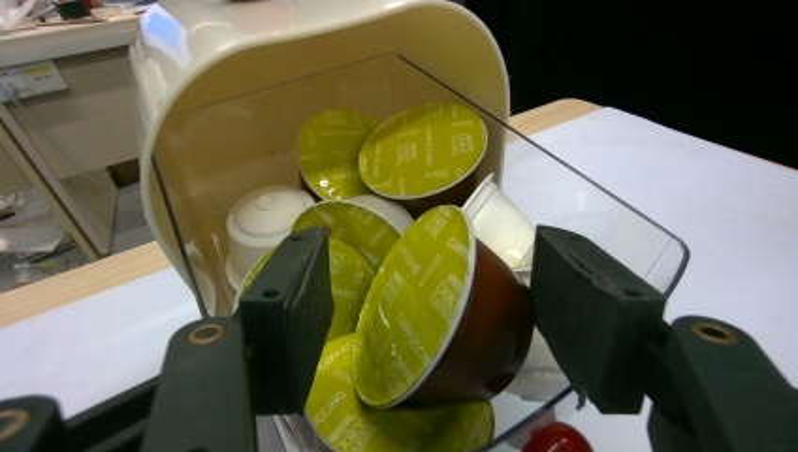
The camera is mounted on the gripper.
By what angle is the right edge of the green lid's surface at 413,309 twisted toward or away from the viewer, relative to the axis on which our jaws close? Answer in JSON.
{"direction": "toward", "degrees": 46}
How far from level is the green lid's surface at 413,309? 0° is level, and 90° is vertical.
41 degrees
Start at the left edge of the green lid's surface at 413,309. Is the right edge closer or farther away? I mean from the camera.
Closer
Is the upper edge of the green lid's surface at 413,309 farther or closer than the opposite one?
Farther
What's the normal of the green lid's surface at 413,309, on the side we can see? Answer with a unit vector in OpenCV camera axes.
x=-0.72, y=-0.45, z=-0.53
